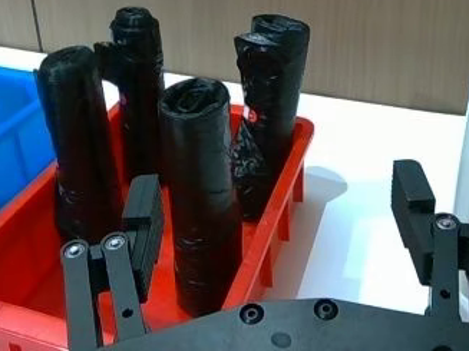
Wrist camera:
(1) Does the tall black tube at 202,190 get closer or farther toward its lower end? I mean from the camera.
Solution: farther
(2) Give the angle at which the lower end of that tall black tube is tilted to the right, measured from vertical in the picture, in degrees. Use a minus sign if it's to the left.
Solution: 3
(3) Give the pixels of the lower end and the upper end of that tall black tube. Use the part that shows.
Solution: 209,314 and 195,79
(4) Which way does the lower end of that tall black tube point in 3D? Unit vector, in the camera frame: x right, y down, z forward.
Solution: [0.03, 0.77, 0.63]
